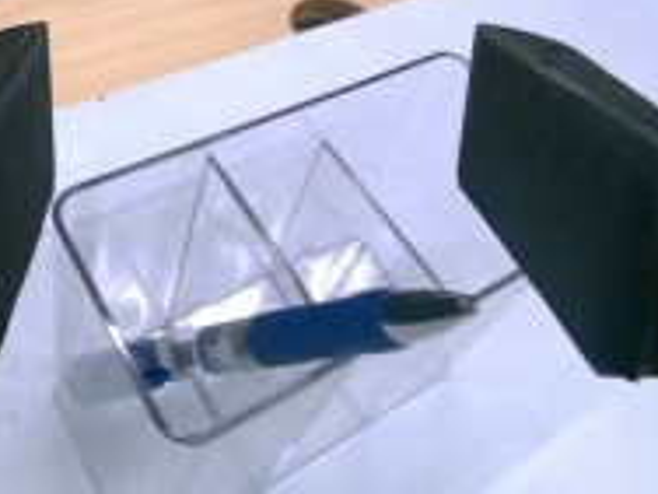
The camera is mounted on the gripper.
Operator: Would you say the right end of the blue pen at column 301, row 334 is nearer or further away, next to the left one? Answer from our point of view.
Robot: nearer
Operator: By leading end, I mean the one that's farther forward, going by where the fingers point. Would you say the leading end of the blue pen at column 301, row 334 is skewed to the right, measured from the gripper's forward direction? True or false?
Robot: false
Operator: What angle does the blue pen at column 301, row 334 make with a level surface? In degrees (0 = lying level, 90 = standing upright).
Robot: 53°
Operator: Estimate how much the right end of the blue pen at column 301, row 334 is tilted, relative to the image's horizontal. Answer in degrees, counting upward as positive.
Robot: 11
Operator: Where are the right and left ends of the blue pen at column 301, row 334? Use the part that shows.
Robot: column 474, row 301 and column 132, row 366
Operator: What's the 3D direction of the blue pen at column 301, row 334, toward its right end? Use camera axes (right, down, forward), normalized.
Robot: [0.73, -0.22, -0.65]
